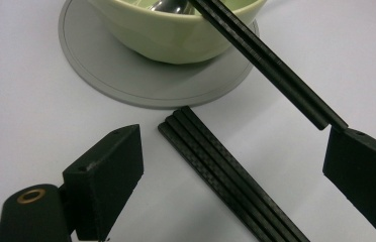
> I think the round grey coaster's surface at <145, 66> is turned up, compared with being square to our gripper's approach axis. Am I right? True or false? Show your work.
Normal (right, down, forward): [0.05, -0.41, -0.91]
Fingers: [0.11, -0.30, 0.95]
Result: true
